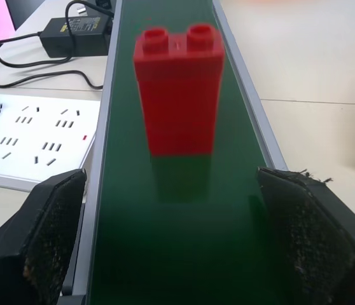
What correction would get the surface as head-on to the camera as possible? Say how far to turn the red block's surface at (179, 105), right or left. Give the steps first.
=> Normal (right, down, forward): x=-0.02, y=0.72, z=-0.69
Result: turn it 1 deg right
